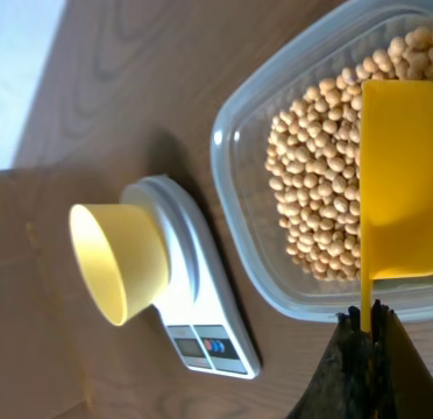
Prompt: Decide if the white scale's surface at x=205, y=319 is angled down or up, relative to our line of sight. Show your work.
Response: Normal (right, down, forward): (-0.80, 0.33, -0.50)
Result: down

